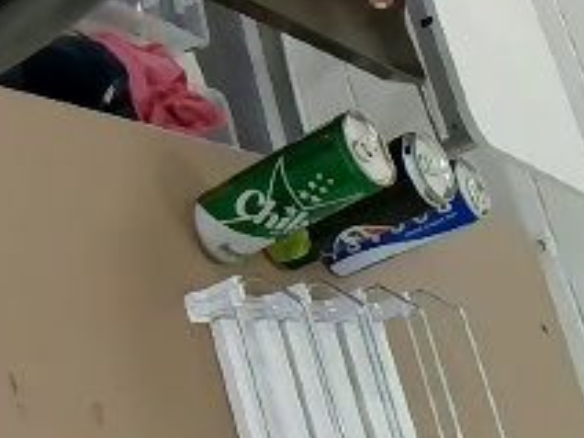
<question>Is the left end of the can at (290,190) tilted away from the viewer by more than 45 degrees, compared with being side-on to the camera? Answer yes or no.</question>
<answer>No</answer>
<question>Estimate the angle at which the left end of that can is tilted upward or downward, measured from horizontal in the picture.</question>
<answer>27 degrees downward</answer>
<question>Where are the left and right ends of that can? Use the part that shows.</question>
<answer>(199,238) and (382,143)</answer>
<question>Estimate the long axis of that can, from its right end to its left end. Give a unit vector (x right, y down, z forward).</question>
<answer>x=-0.78, y=0.39, z=0.49</answer>
